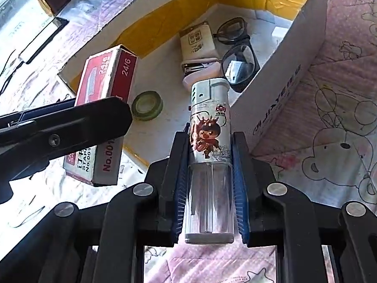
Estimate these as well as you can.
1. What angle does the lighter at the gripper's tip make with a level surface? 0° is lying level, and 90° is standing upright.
1 deg
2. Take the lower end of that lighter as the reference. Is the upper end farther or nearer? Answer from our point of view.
Farther
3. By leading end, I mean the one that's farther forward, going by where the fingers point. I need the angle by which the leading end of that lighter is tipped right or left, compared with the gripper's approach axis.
Left by 2 deg
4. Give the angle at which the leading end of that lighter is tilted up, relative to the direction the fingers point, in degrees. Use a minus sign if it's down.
36
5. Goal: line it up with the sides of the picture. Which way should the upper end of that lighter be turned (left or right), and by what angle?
Turn it right by 2 deg
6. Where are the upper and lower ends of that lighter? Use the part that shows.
[207, 78] and [212, 243]
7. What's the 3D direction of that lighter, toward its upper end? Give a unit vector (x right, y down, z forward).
(0.02, -0.91, 0.41)
